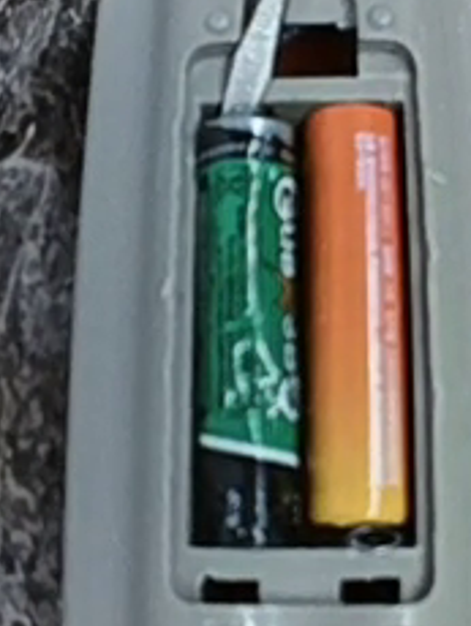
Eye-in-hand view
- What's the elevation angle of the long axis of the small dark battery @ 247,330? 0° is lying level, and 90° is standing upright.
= 2°.
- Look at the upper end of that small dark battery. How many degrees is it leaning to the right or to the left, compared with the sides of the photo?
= 1° to the left.
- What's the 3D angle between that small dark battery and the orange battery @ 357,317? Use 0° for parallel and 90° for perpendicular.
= 2°.
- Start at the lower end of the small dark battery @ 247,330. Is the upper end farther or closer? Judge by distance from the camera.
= Farther.
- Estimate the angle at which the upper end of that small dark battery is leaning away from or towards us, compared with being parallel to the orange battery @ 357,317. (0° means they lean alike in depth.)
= 2° towards us.
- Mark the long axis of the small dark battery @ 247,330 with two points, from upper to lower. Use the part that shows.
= 243,115 and 252,546
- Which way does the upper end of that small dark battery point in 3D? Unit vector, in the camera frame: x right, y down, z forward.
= [-0.02, -0.98, 0.22]
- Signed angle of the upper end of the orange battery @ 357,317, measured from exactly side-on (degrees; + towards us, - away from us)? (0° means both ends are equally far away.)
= -15
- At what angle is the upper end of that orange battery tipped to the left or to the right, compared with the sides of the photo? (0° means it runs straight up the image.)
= 2° to the left.
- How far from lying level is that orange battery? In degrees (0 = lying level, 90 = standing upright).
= 0°.
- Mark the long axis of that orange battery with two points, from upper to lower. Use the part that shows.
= 349,104 and 363,529
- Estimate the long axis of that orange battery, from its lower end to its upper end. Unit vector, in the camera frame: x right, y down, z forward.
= [0.00, -0.97, 0.25]
